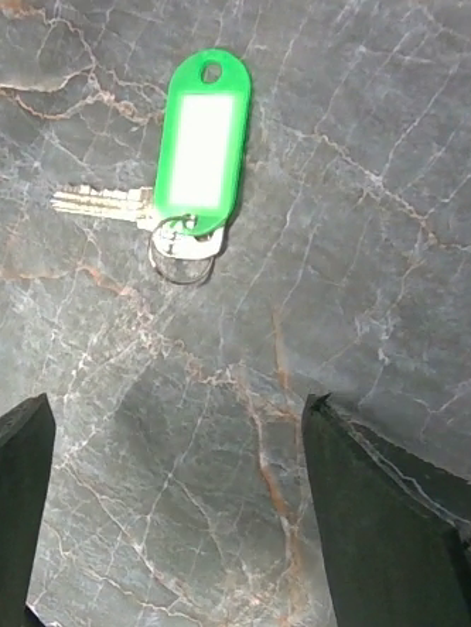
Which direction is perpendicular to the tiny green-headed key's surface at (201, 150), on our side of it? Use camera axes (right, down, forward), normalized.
x=-0.23, y=-0.03, z=-0.97
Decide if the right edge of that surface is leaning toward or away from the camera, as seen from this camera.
Toward
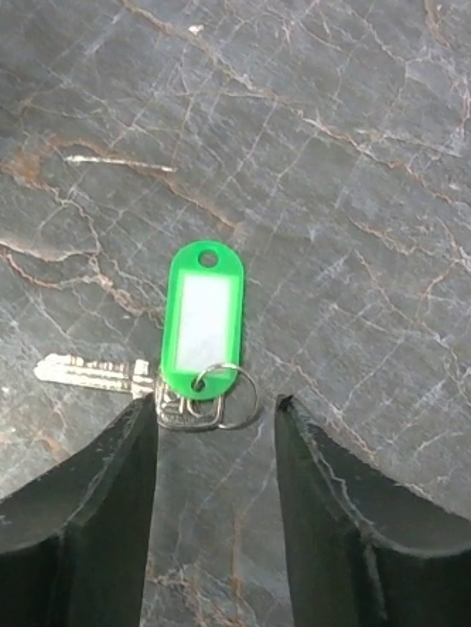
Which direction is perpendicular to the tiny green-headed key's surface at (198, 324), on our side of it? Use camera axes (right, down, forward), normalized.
x=0.12, y=-0.35, z=-0.93
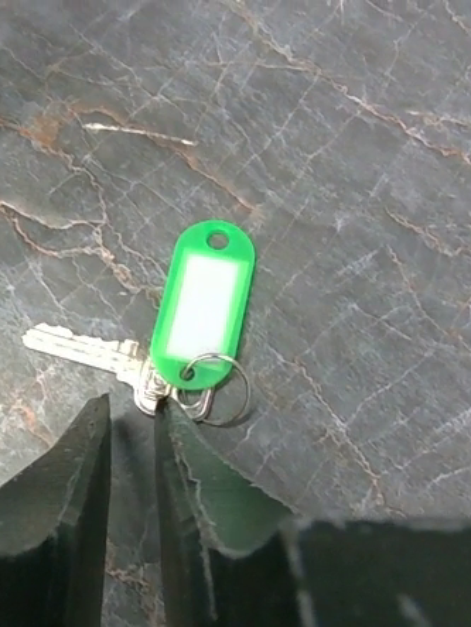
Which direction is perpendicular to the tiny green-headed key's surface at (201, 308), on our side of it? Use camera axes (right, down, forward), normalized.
x=0.08, y=-0.35, z=-0.93
